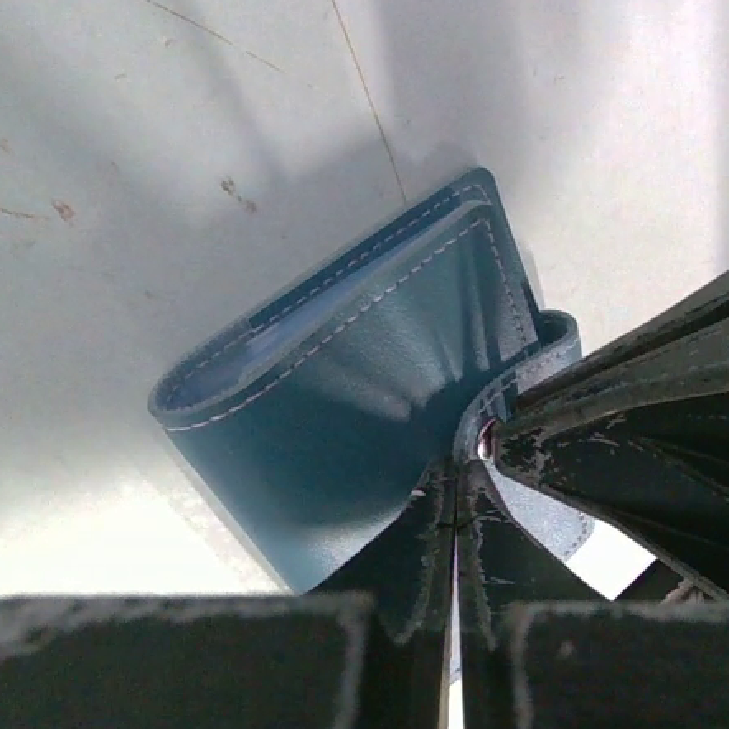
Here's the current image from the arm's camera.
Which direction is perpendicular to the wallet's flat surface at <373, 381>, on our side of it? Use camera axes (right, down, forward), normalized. [0.51, 0.30, -0.80]
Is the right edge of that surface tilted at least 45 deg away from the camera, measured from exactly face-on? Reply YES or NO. NO
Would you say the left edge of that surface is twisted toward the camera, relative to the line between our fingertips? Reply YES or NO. YES
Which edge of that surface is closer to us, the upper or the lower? The upper edge.
